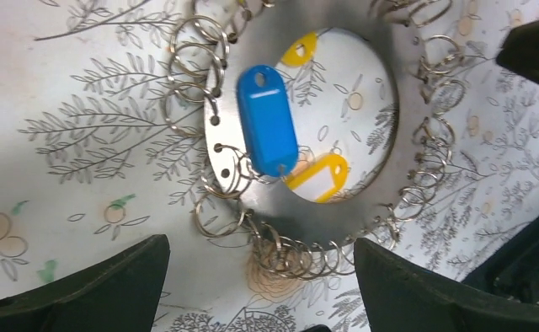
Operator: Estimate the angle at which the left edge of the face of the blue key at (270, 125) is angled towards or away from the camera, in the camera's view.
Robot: 29 degrees towards the camera
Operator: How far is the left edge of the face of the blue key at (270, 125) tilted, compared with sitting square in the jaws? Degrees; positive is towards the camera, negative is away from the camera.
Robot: 28
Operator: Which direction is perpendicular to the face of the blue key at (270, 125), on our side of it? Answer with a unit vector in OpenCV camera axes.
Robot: (0.48, 0.04, -0.88)
